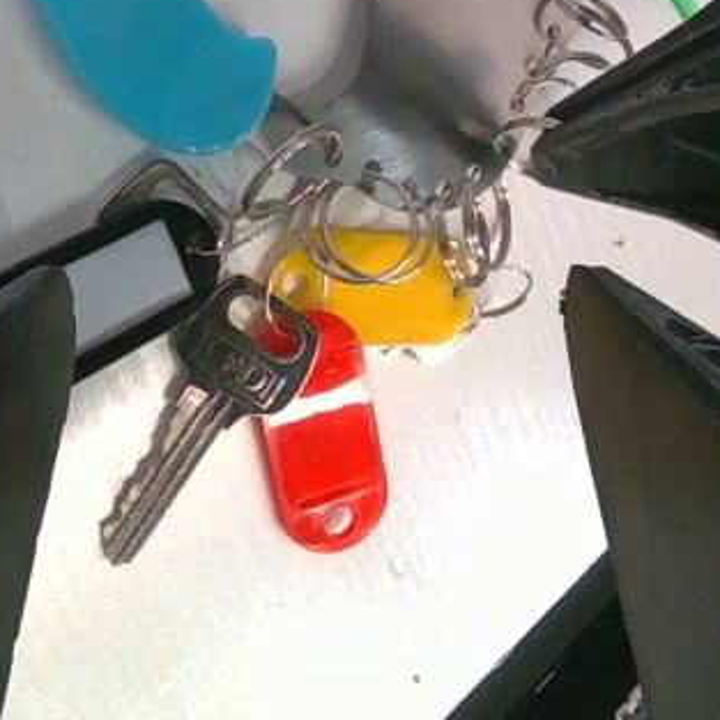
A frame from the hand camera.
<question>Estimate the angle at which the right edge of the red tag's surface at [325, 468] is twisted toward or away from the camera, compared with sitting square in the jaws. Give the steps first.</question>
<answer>Normal (right, down, forward): (0.49, 0.24, -0.84)
Line between the fingertips: (1.00, -0.01, 0.03)
Result: 28° away.</answer>
